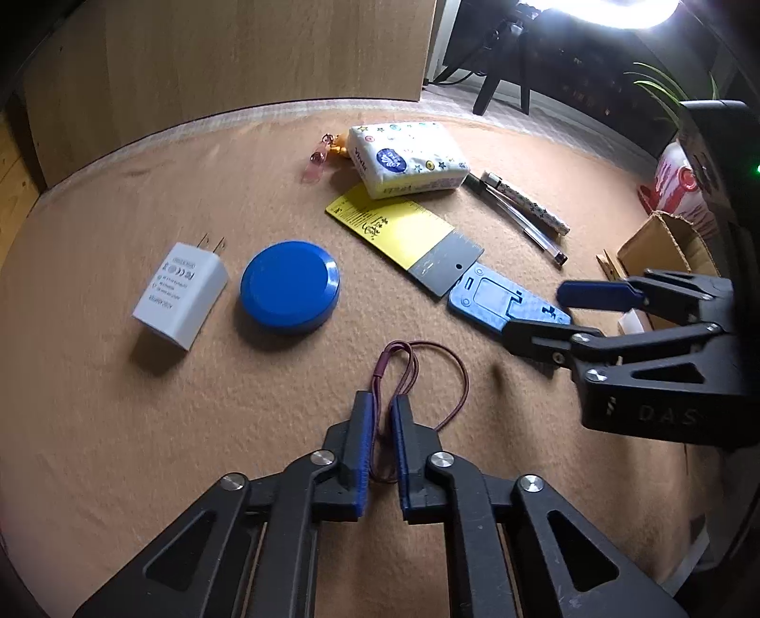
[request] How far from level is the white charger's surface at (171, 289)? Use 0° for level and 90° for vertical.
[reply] 2 degrees.
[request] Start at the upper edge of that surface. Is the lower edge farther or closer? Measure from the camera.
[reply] Closer.
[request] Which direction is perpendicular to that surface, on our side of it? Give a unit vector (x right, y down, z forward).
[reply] x=0.15, y=-0.44, z=-0.89
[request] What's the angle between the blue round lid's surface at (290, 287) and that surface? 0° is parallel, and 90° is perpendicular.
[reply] 1 degree.
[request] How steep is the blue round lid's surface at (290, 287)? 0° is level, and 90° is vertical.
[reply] 2 degrees.
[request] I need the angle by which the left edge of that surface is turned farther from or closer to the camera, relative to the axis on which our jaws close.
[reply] 8 degrees closer.
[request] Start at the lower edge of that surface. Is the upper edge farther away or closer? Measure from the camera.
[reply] Farther away.
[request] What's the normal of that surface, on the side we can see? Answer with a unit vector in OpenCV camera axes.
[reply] x=0.15, y=-0.45, z=-0.88
